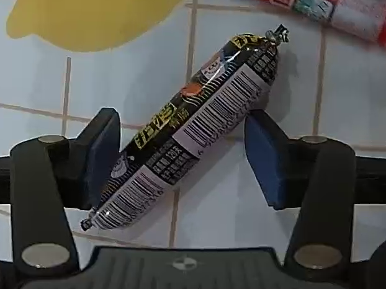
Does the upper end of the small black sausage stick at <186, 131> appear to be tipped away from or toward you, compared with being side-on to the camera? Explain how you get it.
Ends: upper <282, 25>; lower <88, 232>
Axis, lower to upper (right, down, forward): x=0.67, y=-0.72, z=-0.19
Result: Toward.
